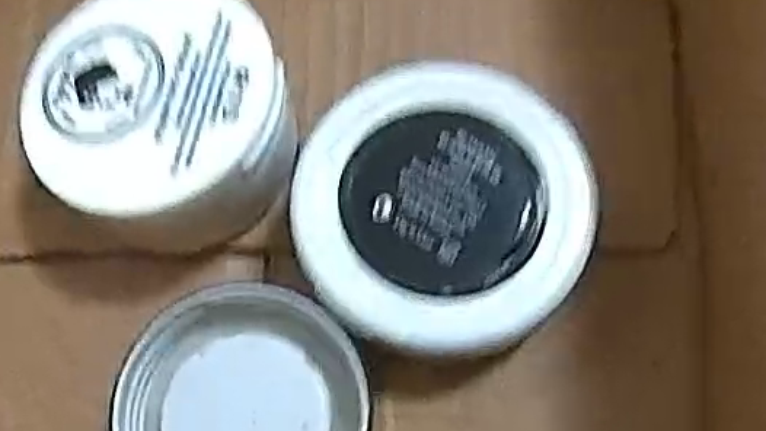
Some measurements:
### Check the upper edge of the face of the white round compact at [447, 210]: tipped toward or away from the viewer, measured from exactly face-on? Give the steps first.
Normal (right, down, forward): (-0.08, -0.28, -0.96)
Result: Away from the viewer.

